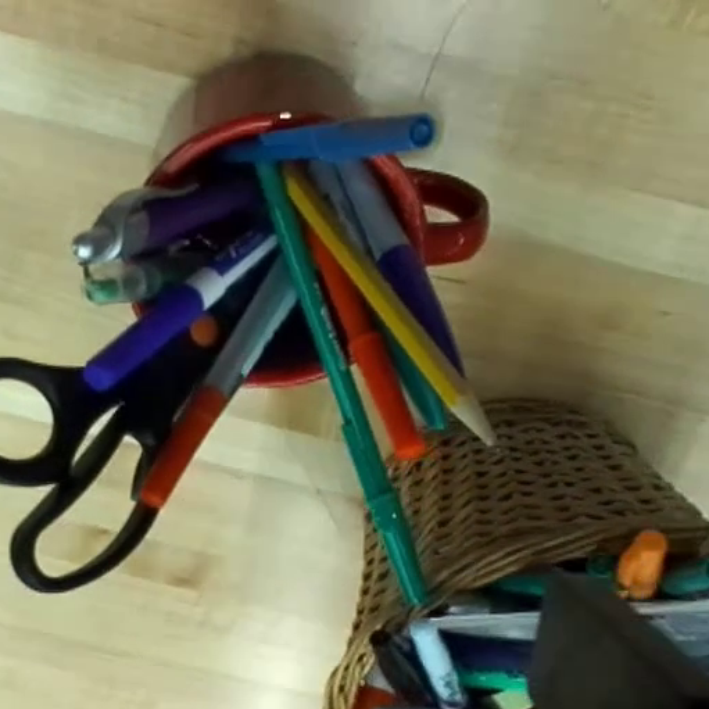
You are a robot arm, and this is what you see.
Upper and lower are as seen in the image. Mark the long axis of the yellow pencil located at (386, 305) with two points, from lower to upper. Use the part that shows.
(494, 442) and (280, 169)
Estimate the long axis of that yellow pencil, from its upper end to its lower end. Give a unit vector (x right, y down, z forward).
x=0.52, y=0.72, z=-0.46
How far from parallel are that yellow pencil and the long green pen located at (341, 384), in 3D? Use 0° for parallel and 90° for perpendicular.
34 deg
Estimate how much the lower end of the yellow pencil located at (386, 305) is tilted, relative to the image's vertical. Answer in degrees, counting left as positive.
-38
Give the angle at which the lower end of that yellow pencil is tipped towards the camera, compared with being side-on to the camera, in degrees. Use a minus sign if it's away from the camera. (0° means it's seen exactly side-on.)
29
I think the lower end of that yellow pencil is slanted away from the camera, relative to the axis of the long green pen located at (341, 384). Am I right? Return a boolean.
false
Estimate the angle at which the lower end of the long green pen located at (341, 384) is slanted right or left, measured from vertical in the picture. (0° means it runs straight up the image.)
19 deg right
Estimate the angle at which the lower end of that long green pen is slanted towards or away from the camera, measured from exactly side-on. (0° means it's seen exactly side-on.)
5 deg away
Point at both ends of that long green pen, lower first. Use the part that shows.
(418, 605) and (263, 161)
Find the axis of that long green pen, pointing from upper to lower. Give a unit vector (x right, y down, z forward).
x=0.33, y=0.94, z=0.06
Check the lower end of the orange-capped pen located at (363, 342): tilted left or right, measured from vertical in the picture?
right
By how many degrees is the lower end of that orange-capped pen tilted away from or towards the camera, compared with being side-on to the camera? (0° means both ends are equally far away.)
25 deg towards
